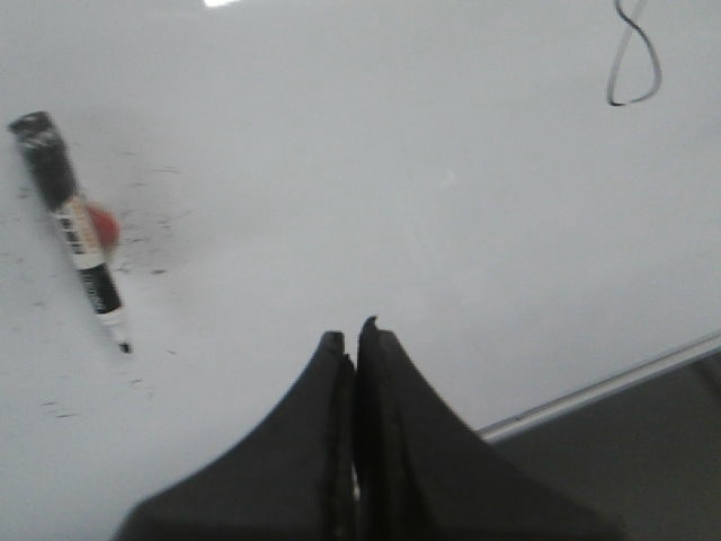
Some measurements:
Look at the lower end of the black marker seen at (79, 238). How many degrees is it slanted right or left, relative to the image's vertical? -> Right by 23 degrees.
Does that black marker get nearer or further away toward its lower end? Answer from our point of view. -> Further away.
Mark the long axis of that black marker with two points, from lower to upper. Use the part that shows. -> (127, 353) and (28, 114)
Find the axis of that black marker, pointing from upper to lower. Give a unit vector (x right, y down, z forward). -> [0.17, 0.88, 0.44]
